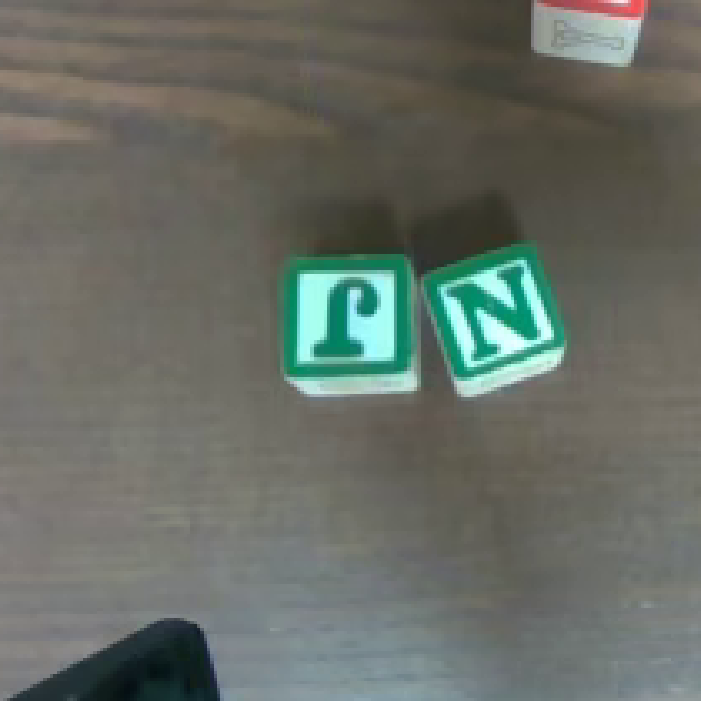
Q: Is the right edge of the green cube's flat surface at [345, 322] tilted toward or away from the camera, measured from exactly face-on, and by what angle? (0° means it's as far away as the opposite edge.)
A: toward by 8°
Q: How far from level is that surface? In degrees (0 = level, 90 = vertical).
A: 1°
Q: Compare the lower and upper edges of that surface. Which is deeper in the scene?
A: upper
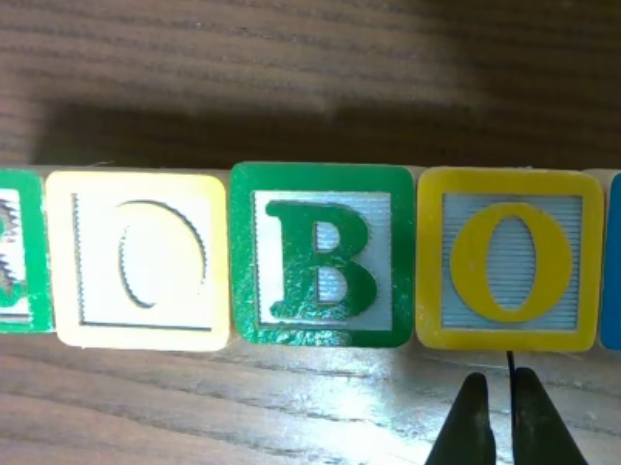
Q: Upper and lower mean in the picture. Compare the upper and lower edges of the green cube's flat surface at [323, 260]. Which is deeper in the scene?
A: lower
